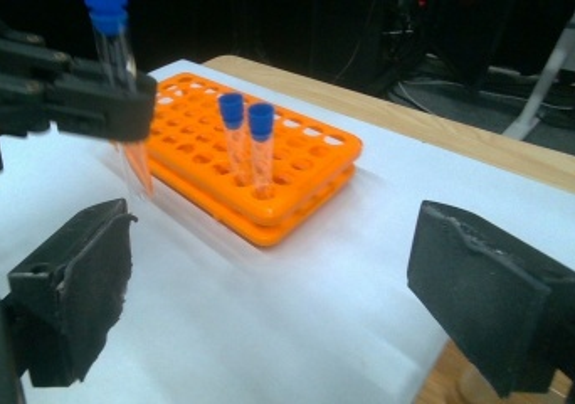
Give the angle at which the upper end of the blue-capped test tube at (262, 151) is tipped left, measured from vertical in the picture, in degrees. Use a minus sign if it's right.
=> 0
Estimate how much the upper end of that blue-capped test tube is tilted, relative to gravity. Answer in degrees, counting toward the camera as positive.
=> 7
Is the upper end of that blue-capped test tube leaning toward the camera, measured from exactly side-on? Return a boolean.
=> true
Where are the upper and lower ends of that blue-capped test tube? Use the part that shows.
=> (262, 103) and (262, 197)
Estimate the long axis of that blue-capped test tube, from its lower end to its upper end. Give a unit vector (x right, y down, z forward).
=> x=0.05, y=-0.66, z=-0.75
